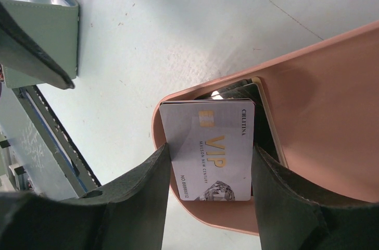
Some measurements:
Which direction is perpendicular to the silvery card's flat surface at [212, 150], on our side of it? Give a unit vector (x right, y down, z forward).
[-0.16, 0.53, -0.83]
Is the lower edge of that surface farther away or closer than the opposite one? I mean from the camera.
farther away
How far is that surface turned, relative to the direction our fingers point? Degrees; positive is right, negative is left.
-4
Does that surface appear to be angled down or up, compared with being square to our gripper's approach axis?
up
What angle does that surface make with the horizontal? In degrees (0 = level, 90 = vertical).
35°
